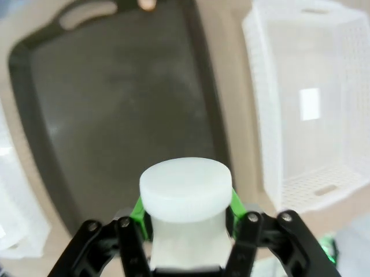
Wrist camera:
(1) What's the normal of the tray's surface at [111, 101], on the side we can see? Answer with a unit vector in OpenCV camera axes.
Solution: x=0.09, y=0.26, z=-0.96
